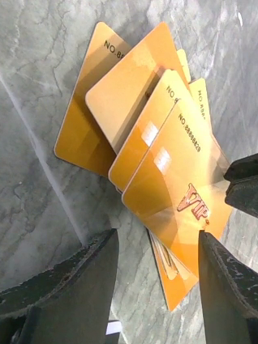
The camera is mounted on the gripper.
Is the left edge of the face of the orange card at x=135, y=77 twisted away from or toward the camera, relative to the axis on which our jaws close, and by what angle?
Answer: 48 degrees toward
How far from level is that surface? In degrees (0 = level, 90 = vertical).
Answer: 5 degrees
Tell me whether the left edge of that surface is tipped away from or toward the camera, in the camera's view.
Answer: toward
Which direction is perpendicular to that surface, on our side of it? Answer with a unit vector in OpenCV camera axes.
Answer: [0.66, 0.07, -0.75]
